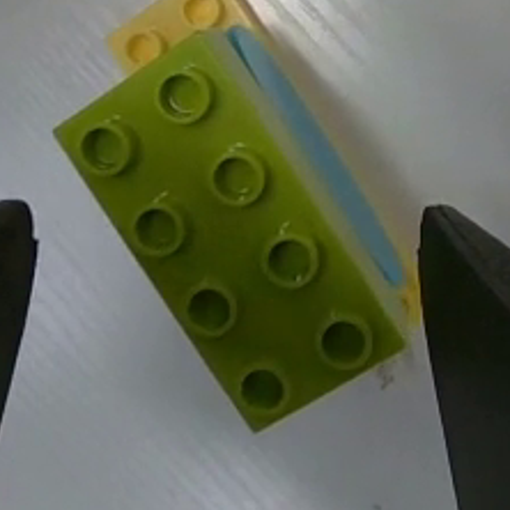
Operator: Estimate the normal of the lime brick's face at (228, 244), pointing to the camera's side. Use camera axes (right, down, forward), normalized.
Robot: x=-0.13, y=0.23, z=-0.96
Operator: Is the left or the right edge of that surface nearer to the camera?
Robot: the right edge
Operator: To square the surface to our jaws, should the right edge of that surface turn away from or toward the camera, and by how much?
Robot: turn it 7° away from the camera
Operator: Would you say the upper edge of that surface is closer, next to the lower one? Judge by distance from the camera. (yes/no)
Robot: yes
